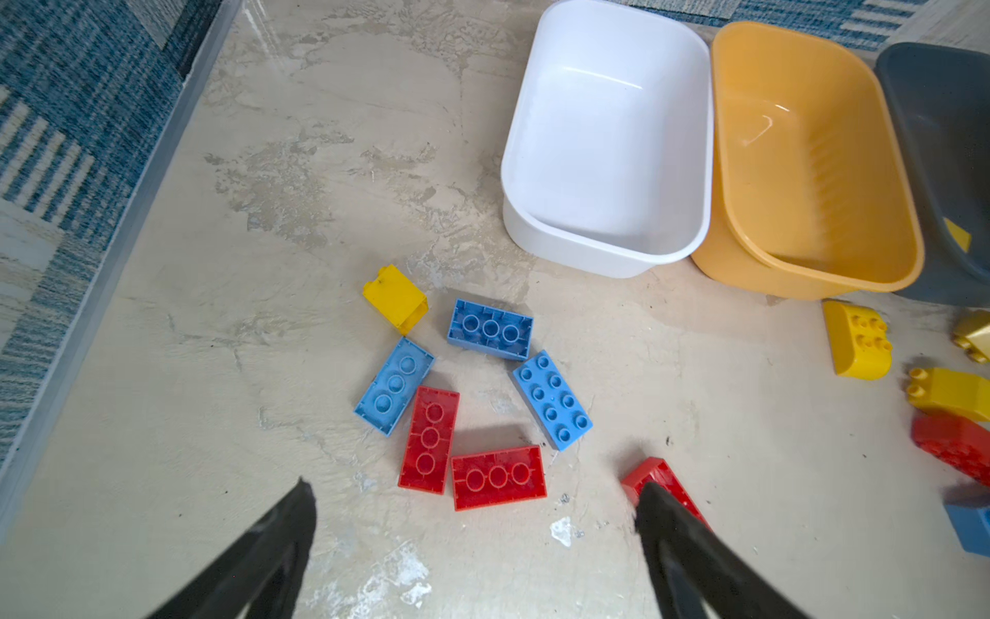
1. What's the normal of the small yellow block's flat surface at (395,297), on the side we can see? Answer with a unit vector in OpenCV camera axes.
[0.11, -0.31, -0.94]
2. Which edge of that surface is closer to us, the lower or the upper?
Lower.
